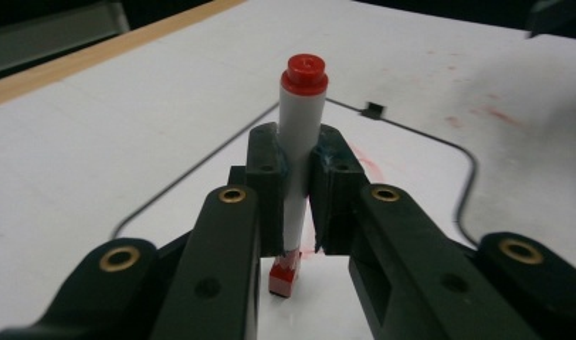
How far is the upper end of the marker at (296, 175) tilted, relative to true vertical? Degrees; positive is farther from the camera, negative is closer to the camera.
12
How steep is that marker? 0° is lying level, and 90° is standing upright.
78 degrees
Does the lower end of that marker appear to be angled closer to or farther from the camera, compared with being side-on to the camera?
Farther from the camera
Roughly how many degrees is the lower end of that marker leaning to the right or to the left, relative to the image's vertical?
5 degrees to the left
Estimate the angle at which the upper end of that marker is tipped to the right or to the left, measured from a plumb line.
1 degree to the right
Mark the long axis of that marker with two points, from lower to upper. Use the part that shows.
(286, 297) and (306, 54)
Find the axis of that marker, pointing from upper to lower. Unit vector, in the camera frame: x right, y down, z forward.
(-0.05, 0.84, 0.55)
